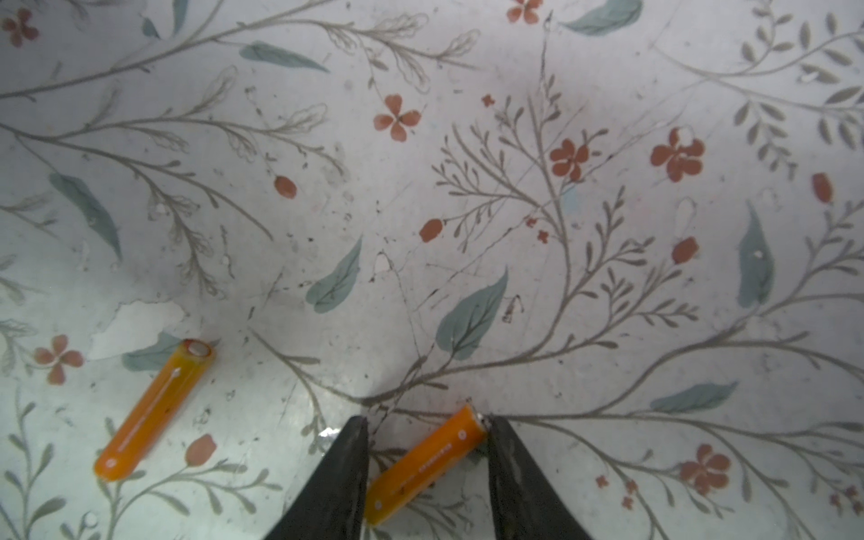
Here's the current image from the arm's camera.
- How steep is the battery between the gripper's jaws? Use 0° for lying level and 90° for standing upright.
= 1 degree
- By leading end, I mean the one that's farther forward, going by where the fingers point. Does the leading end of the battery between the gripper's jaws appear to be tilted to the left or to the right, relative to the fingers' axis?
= right
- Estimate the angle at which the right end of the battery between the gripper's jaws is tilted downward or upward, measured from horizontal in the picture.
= up by 39 degrees
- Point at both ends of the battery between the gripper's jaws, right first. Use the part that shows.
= (481, 418) and (363, 513)
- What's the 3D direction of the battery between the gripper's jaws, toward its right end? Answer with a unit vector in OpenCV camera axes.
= x=0.80, y=-0.60, z=0.01
